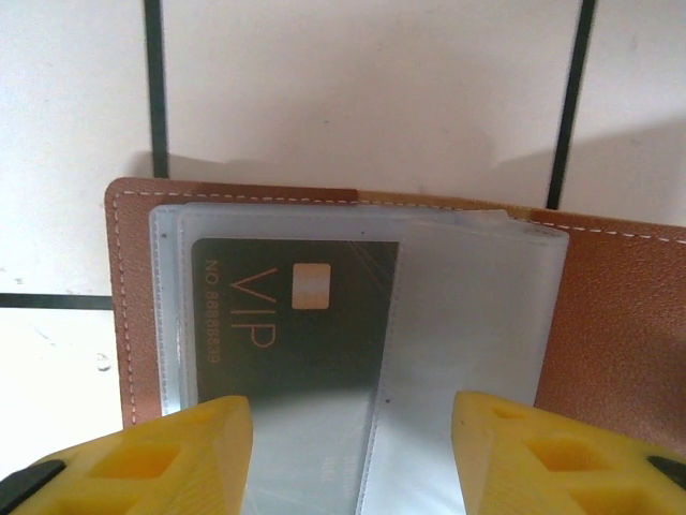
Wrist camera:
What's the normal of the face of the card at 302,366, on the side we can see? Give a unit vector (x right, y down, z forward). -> x=0.14, y=0.28, z=-0.95
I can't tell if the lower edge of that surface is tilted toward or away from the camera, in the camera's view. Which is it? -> Away
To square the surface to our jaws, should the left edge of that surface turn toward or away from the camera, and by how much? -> Turn it 8° away from the camera
